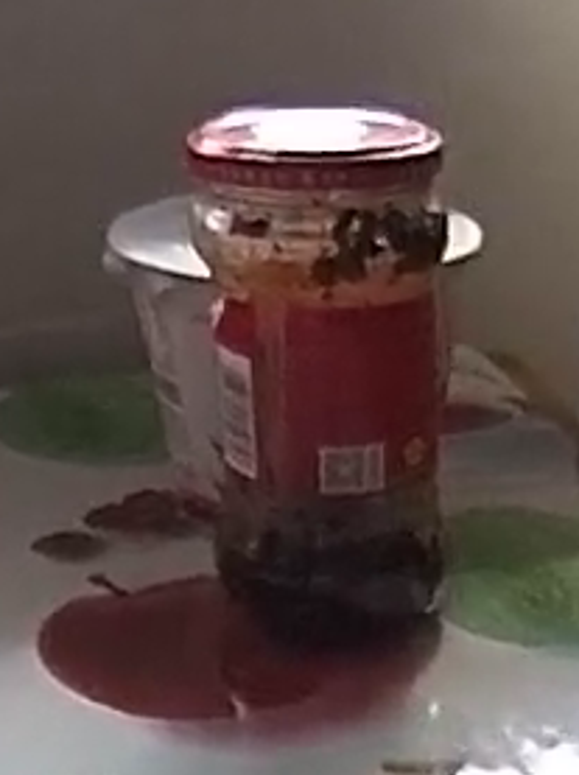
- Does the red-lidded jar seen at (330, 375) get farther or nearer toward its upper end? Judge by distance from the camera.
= nearer
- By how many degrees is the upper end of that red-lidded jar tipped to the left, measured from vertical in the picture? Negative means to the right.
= 1
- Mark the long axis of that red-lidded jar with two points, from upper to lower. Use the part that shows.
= (319, 107) and (332, 645)
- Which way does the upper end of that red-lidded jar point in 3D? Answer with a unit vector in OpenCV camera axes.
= (-0.01, -0.94, -0.33)
